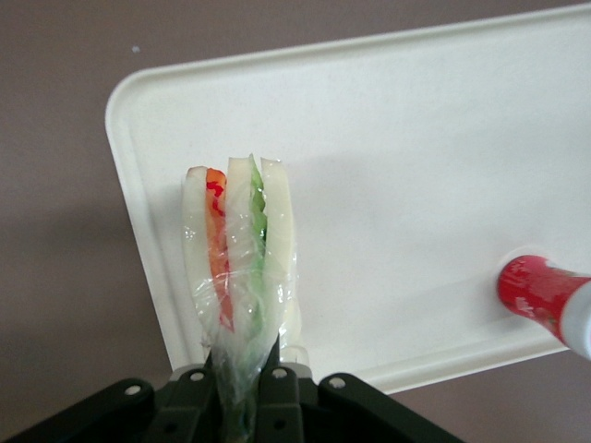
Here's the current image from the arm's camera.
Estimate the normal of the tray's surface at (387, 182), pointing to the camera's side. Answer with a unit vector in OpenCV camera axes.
[0.13, 0.16, -0.98]
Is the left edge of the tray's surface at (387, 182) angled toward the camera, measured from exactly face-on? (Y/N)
Y
